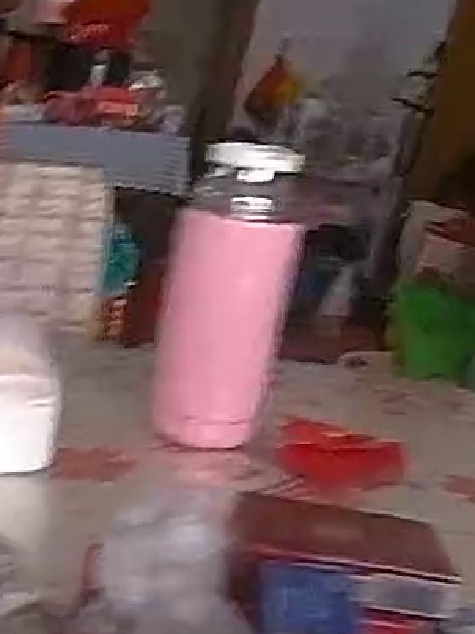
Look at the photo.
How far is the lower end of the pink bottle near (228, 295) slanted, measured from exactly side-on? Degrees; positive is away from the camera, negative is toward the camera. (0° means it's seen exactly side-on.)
9
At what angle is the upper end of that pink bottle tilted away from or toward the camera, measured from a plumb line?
Away by 3 degrees
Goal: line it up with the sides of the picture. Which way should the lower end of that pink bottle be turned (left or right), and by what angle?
Turn it right by 12 degrees
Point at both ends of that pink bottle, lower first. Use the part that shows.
(198, 448) and (261, 144)
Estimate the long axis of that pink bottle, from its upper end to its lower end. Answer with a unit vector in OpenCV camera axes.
x=-0.18, y=0.97, z=0.17
